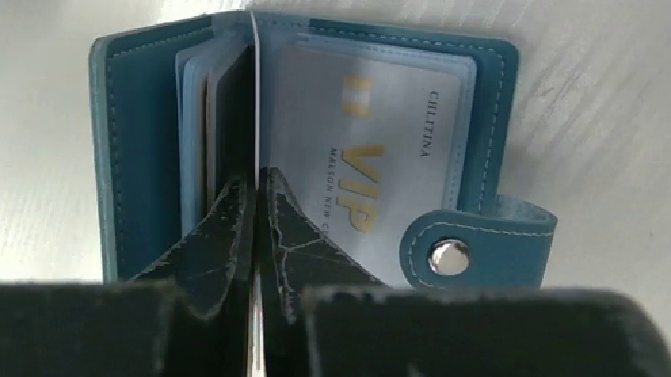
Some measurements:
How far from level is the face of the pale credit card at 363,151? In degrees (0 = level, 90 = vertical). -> 6°
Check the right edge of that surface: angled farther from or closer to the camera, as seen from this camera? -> closer
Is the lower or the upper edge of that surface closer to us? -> upper
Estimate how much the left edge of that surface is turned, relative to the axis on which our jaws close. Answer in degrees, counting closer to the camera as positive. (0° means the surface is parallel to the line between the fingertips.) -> -18
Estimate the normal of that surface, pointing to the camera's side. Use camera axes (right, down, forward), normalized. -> (-0.19, 0.27, -0.94)
